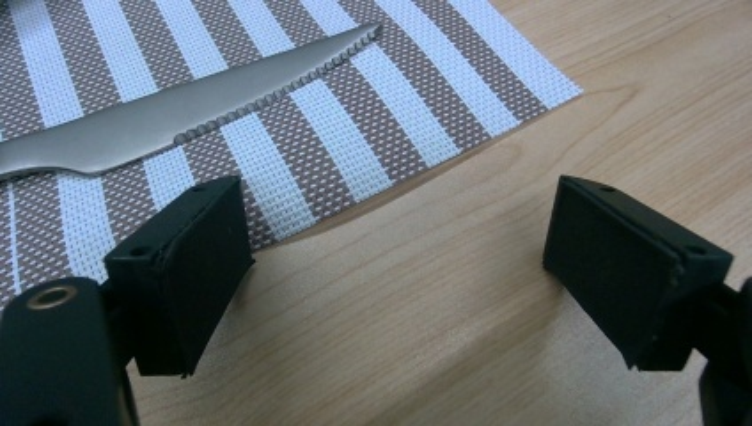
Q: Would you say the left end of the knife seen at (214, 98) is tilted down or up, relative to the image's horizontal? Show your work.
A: Ends: left (1, 180); right (382, 34)
Result: down
